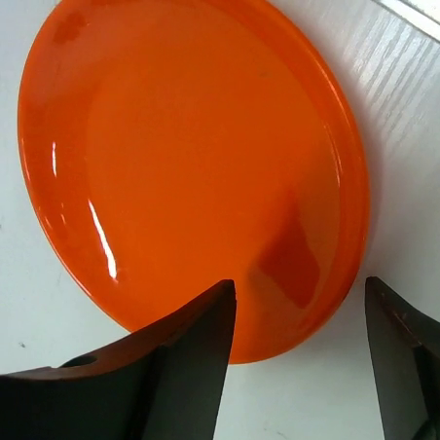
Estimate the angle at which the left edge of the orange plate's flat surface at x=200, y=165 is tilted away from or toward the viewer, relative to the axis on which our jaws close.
17 degrees away
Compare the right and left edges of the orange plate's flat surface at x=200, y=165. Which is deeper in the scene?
left
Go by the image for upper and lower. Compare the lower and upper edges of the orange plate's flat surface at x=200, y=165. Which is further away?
lower
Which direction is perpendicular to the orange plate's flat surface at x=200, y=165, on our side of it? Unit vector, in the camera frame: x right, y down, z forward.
(-0.50, 0.30, -0.82)
